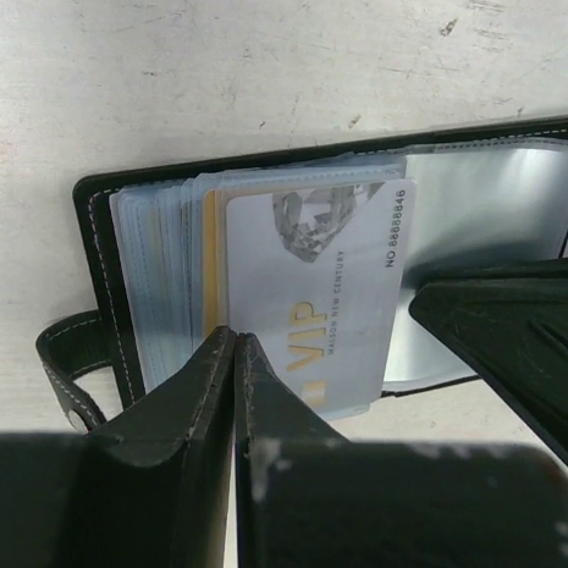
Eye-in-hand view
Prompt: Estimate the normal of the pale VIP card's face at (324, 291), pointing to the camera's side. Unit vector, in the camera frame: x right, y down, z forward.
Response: [0.30, 0.52, -0.80]

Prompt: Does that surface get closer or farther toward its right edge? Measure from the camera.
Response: Farther.

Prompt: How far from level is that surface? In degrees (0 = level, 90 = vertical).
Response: 1 degree.

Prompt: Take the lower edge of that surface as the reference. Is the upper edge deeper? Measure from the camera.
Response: Nope.

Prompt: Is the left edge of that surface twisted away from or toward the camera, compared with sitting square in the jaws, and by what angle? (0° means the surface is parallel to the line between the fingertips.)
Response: Toward the camera by 15 degrees.

